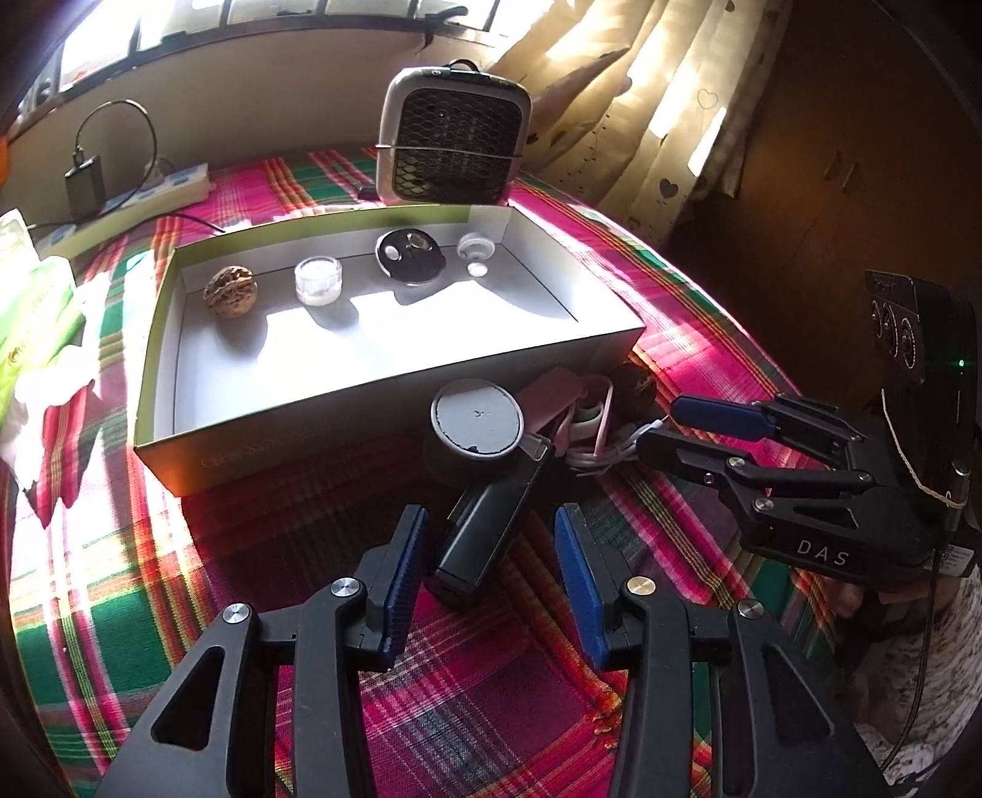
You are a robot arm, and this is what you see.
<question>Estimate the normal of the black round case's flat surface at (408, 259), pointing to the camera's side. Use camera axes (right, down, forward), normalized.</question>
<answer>(0.59, -0.23, -0.77)</answer>
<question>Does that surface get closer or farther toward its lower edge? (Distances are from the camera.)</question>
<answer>closer</answer>
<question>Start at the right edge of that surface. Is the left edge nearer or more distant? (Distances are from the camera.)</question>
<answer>nearer</answer>
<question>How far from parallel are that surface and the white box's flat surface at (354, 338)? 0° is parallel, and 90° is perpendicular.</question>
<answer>30°</answer>
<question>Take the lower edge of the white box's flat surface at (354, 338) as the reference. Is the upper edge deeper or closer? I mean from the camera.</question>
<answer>deeper</answer>
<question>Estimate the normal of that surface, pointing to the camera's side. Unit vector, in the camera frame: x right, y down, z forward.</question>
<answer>(0.25, -0.62, -0.74)</answer>
